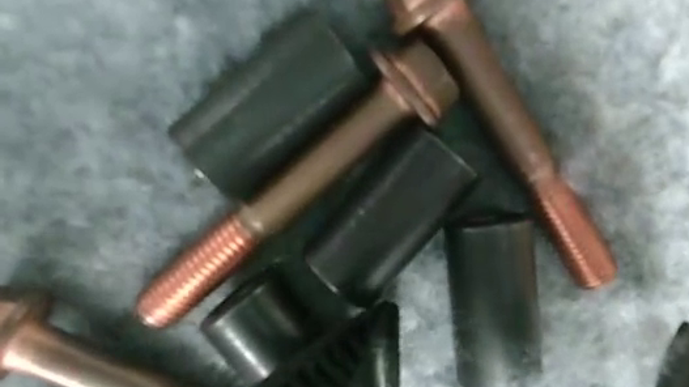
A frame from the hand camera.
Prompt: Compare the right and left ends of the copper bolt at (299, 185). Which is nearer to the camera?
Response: Right.

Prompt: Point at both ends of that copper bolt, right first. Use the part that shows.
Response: (440, 62) and (142, 320)

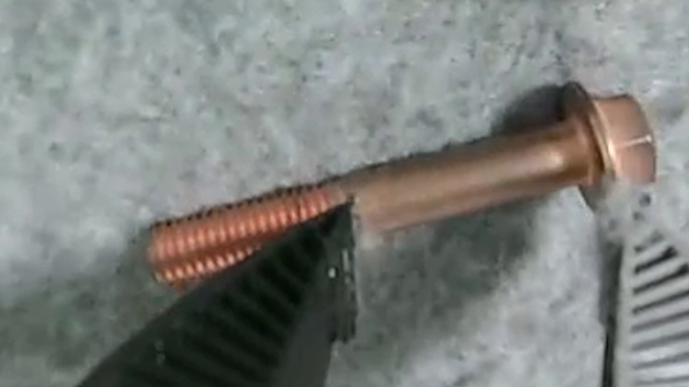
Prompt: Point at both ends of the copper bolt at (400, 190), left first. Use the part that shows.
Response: (146, 248) and (651, 134)

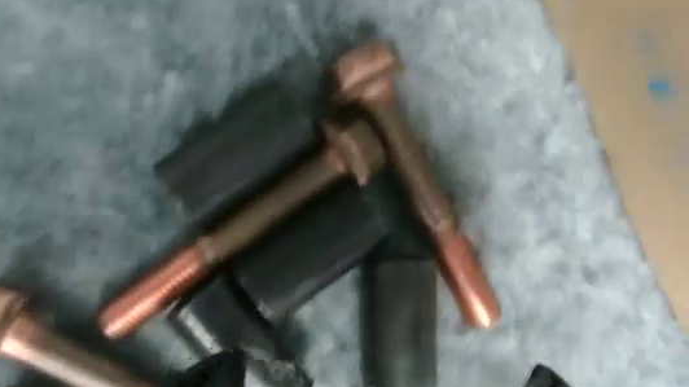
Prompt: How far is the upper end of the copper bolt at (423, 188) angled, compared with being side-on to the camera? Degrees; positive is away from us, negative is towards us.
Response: -14

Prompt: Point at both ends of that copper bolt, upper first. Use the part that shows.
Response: (355, 49) and (491, 326)

